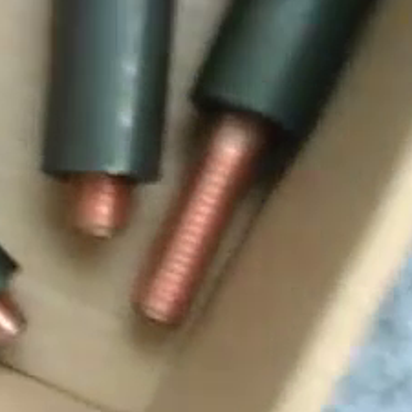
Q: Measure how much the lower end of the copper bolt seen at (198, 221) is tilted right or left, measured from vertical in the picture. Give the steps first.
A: Ends: lower (152, 320); upper (248, 114)
Result: 25 degrees left.
